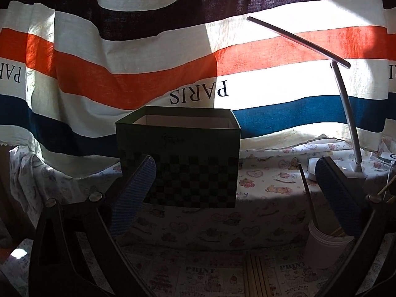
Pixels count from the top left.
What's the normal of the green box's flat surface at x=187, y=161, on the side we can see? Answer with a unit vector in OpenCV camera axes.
x=-0.07, y=0.40, z=-0.92

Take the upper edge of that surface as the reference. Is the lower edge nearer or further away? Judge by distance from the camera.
further away

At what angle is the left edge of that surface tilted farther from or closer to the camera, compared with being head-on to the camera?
farther by 8 deg

